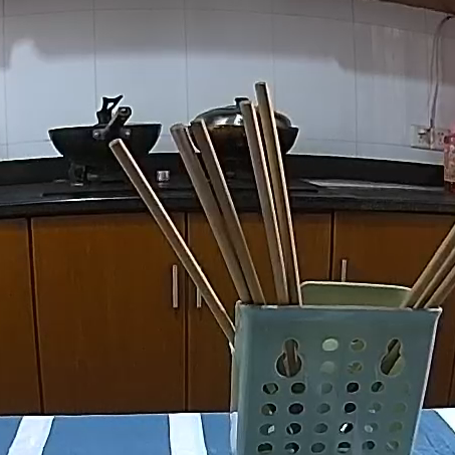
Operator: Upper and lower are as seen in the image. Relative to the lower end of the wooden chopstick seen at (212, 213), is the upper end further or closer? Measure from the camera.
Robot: Closer
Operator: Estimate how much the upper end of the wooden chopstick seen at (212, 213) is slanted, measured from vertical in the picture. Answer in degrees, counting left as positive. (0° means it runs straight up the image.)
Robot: 22
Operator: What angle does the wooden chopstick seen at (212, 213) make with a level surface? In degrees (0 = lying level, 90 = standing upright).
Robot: 59 degrees
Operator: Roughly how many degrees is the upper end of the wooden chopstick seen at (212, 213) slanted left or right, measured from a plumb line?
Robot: 21 degrees left
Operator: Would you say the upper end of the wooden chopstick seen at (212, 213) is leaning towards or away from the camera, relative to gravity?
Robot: Towards the camera
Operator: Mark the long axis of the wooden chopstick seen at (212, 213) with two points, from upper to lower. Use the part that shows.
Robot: (176, 124) and (247, 303)
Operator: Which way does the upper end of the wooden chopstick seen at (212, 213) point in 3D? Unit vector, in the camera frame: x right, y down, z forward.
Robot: (-0.30, -0.82, -0.49)
